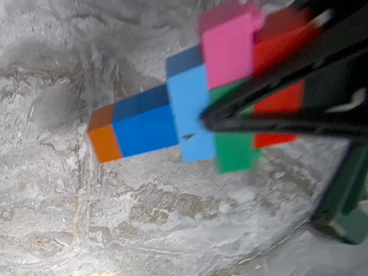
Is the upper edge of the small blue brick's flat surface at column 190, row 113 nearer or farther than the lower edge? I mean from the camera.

Nearer.

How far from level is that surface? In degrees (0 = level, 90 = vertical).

51°.

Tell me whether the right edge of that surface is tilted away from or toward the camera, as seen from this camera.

Away from the camera.

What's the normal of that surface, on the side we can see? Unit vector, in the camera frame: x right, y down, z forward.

x=0.17, y=0.50, z=-0.85

